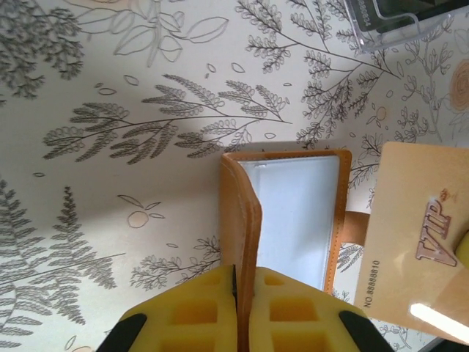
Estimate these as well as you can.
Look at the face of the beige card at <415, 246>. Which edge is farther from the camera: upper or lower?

the lower edge

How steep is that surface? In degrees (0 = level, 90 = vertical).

49°

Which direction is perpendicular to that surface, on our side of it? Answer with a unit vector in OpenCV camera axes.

[-0.36, 0.13, -0.92]

